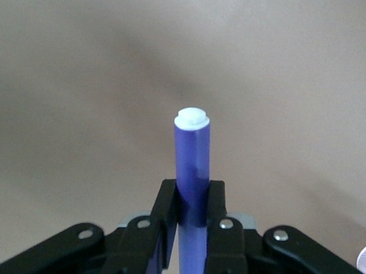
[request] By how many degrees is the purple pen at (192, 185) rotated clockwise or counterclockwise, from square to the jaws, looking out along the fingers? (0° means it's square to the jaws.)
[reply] 2° CW
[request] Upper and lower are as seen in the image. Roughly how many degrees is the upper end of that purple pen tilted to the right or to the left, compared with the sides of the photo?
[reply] 0°
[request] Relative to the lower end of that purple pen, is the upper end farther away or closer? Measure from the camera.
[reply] closer
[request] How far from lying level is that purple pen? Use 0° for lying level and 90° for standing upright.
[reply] 2°
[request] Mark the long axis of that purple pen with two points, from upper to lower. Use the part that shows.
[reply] (193, 107) and (192, 273)
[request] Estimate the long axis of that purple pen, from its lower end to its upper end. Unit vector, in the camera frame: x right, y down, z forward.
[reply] [-0.01, -0.91, -0.41]
